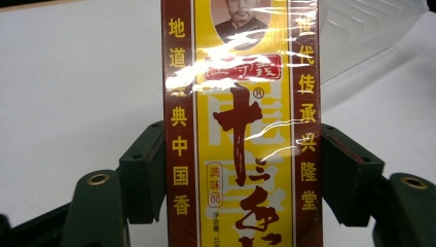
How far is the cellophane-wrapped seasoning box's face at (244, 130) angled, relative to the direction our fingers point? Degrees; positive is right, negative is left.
1
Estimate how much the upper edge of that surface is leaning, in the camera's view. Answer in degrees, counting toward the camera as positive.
3
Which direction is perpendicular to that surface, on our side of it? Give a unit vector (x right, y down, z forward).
[0.02, 0.02, -1.00]
